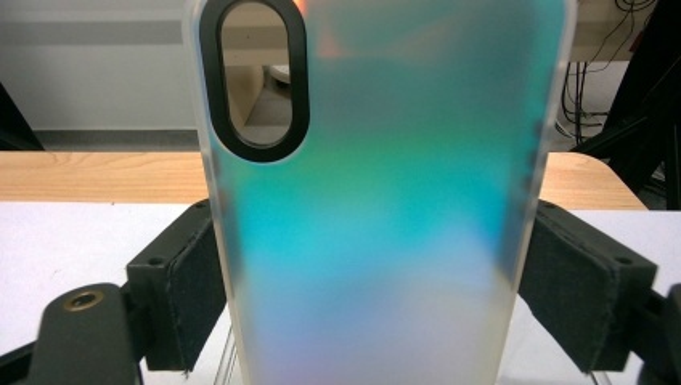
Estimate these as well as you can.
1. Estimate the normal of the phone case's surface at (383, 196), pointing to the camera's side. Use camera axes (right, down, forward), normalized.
[0.03, 0.44, -0.90]
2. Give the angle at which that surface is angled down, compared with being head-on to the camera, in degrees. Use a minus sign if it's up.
27
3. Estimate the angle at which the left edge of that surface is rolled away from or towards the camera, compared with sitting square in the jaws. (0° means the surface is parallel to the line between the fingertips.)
towards by 1 degree
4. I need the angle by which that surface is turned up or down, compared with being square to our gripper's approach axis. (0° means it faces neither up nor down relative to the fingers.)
down by 8 degrees
